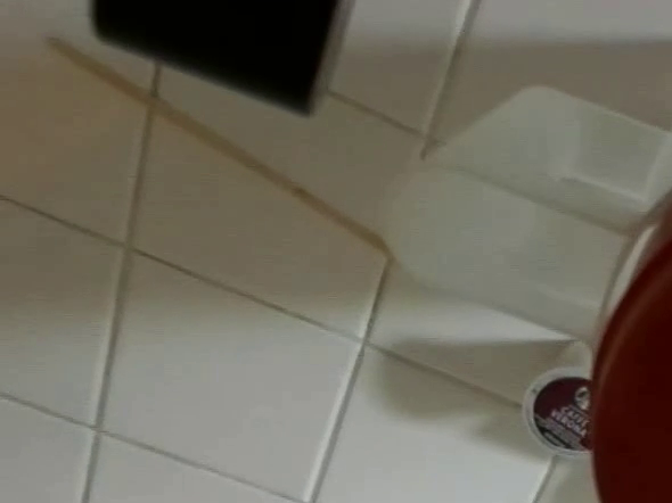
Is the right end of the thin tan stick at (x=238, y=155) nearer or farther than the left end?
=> Nearer
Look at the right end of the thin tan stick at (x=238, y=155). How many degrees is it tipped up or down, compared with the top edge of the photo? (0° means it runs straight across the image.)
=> Down by 32 deg
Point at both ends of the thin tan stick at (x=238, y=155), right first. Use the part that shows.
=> (x=390, y=249) and (x=49, y=38)
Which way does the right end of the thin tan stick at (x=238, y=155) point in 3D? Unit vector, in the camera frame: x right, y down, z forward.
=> (0.84, 0.53, -0.15)
